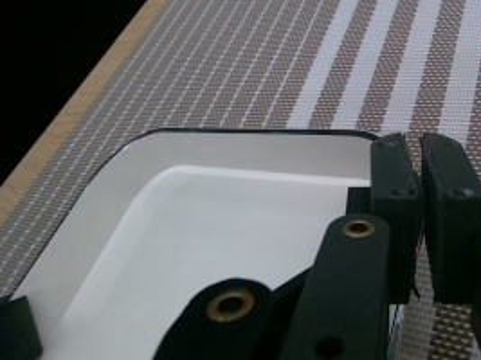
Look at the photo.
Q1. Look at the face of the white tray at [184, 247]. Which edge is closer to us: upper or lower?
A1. lower

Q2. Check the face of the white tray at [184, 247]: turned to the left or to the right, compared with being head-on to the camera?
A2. left

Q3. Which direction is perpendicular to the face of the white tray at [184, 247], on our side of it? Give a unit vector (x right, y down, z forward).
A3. [-0.56, -0.46, -0.69]

